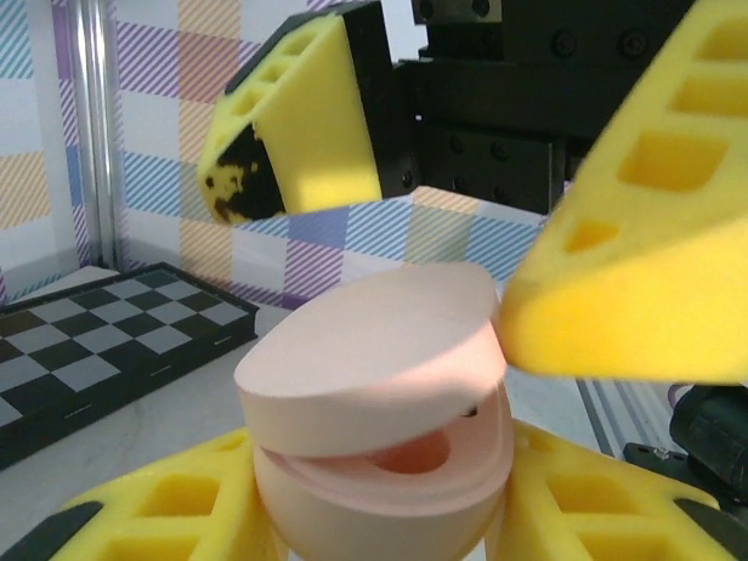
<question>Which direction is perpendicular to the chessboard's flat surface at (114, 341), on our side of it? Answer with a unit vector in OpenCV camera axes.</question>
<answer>(0.15, -0.90, -0.40)</answer>
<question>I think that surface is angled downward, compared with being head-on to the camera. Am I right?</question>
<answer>No</answer>
